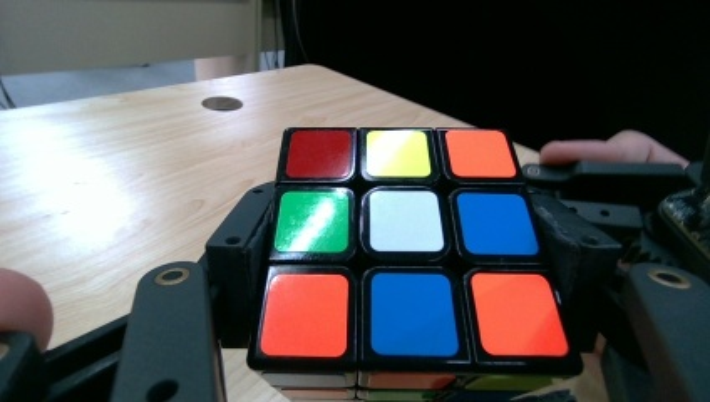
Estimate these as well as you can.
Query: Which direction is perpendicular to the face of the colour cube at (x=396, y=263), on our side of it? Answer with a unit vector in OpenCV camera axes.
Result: [-0.04, -0.59, -0.81]
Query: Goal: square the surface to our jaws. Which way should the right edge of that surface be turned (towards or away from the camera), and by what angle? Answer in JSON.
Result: {"turn": "away", "degrees": 2}
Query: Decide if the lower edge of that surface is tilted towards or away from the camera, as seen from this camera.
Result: towards
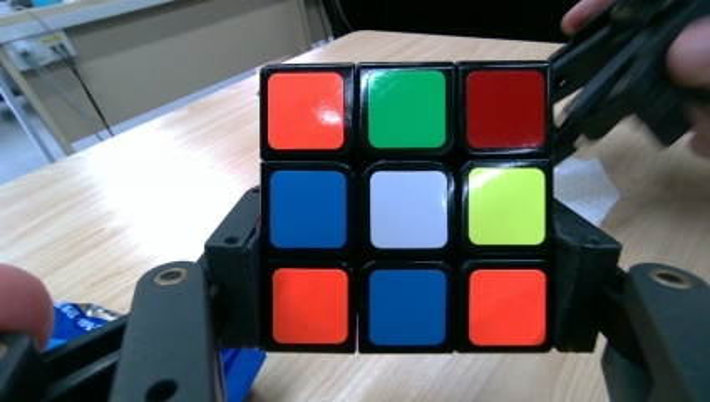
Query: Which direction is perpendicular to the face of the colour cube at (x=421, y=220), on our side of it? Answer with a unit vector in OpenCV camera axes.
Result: [-0.05, 0.02, -1.00]
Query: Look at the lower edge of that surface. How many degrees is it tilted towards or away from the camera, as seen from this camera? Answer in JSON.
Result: {"direction": "away", "degrees": 4}
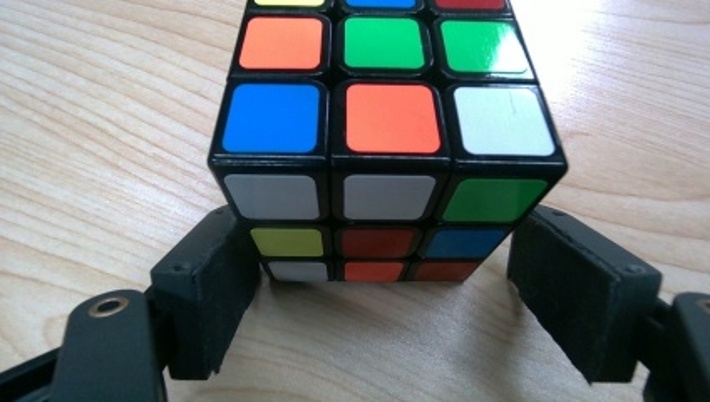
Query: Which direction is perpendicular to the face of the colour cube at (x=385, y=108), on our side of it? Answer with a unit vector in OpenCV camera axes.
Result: [0.02, -0.45, -0.89]
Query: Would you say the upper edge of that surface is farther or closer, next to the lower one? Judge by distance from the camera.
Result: farther
